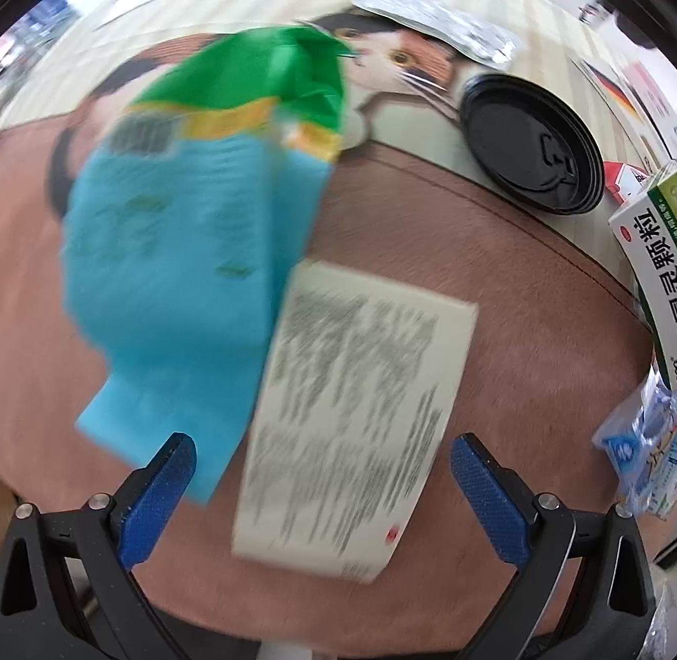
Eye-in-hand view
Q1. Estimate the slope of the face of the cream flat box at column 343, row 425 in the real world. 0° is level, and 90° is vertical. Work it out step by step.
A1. Normal (right, down, forward): (0.00, -0.04, -1.00)
Up: (0.02, 0.00, -1.00)
Result: 3 deg

